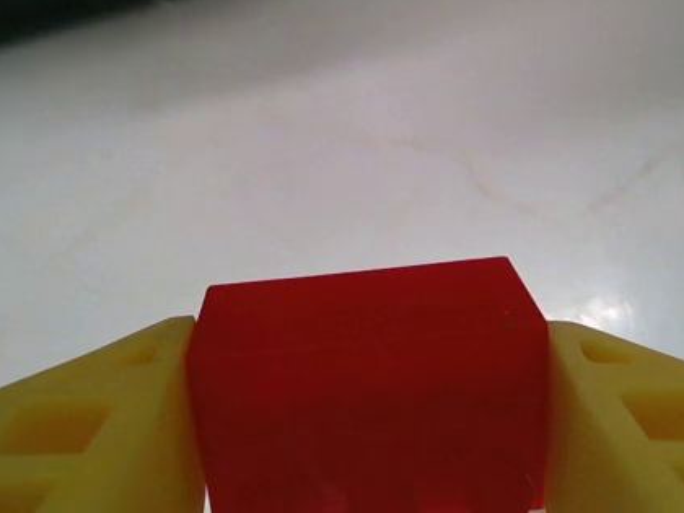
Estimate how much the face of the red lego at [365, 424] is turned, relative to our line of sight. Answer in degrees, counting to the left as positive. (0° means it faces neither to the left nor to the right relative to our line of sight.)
-4
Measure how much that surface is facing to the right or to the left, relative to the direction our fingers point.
To the right by 4 deg.
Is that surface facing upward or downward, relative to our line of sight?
Downward.
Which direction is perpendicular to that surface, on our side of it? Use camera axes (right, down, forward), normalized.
(0.02, 0.37, -0.93)
